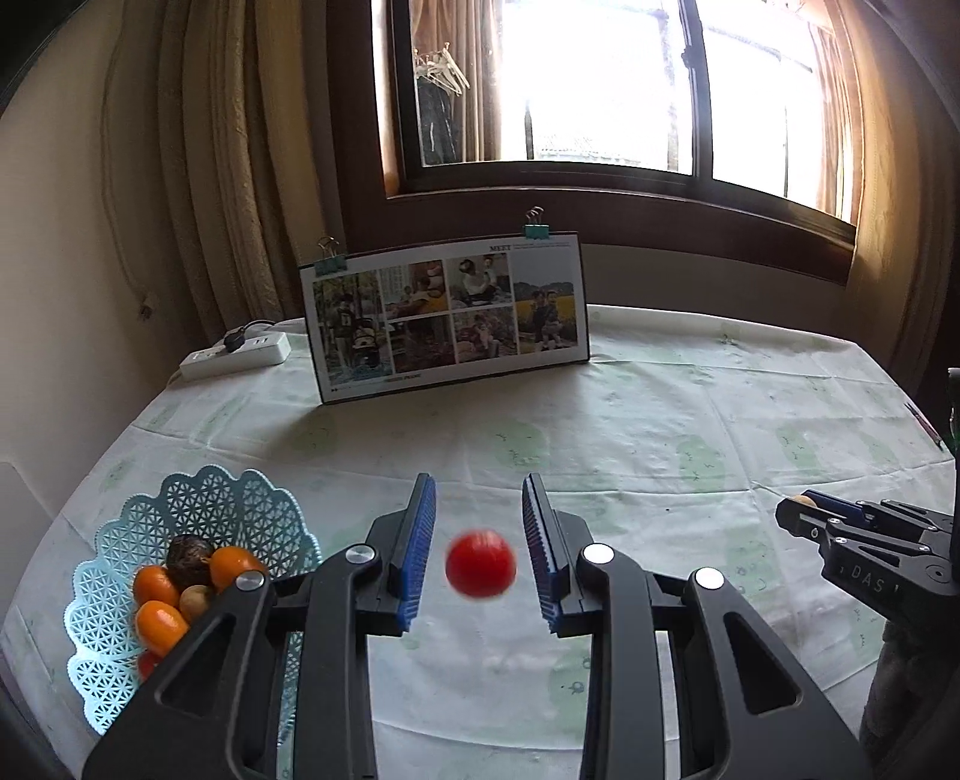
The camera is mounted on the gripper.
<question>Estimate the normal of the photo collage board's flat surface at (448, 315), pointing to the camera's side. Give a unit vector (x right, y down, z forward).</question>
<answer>(0.18, 0.25, -0.95)</answer>
